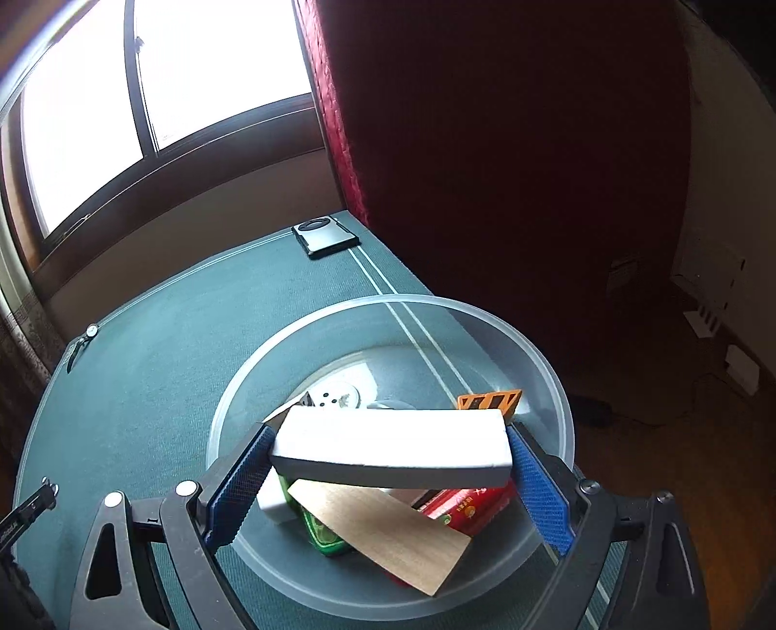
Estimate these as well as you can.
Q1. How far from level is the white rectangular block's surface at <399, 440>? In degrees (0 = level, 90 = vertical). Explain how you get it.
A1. Normal (right, down, forward): [-0.07, -0.87, -0.50]
Up: [-0.13, -0.78, -0.62]
Result: 9 degrees

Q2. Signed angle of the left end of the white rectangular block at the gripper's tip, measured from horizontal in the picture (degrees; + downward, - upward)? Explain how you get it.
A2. Ends: left <271, 440>; right <511, 447>
Result: -1

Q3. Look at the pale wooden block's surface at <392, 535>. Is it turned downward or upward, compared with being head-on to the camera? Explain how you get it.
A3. Normal (right, down, forward): [-0.20, -0.85, -0.49]
Result: upward

